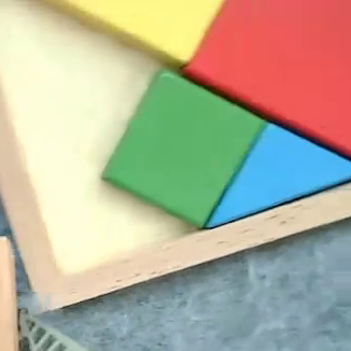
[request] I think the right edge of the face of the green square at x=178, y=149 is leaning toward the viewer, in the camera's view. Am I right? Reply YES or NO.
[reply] NO
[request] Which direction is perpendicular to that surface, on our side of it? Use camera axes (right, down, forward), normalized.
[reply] x=0.23, y=0.04, z=-0.97
